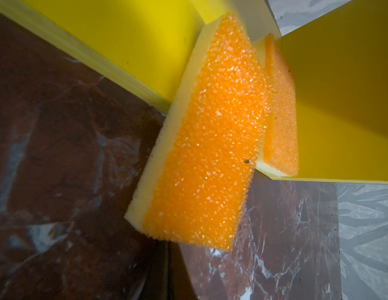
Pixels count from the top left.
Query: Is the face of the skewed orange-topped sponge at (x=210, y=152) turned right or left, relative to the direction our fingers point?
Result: Right
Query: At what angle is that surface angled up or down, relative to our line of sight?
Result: 2 degrees down
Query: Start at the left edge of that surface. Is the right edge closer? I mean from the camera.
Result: No
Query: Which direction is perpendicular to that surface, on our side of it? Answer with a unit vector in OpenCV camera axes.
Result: [0.66, 0.01, -0.75]
